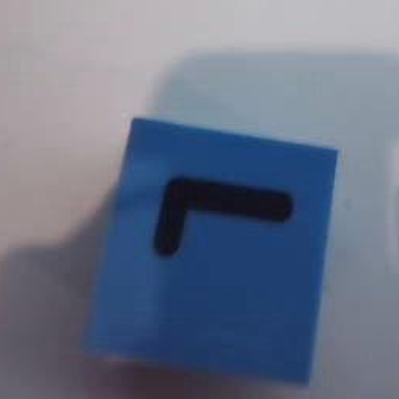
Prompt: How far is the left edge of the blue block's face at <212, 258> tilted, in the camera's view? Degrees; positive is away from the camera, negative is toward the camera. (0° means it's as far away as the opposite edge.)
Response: 3

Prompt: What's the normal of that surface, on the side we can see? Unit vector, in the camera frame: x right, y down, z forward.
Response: [-0.07, -0.03, -1.00]

